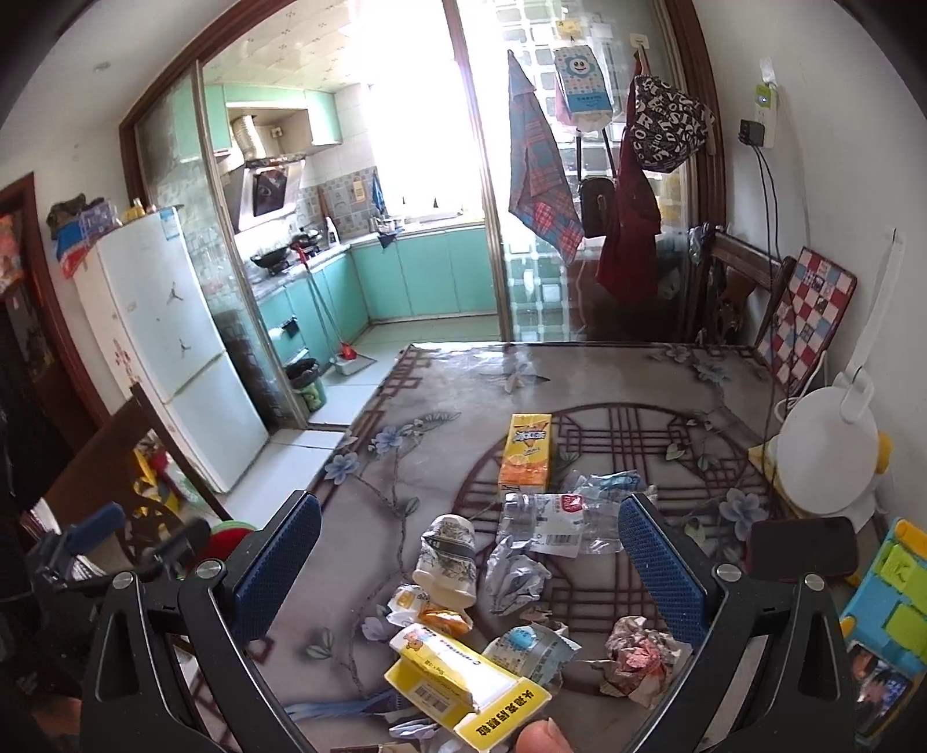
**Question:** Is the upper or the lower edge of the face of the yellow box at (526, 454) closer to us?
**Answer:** lower

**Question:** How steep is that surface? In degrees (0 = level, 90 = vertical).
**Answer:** 2 deg

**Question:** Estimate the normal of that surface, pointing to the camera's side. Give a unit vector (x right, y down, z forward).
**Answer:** [-0.18, -0.84, -0.51]

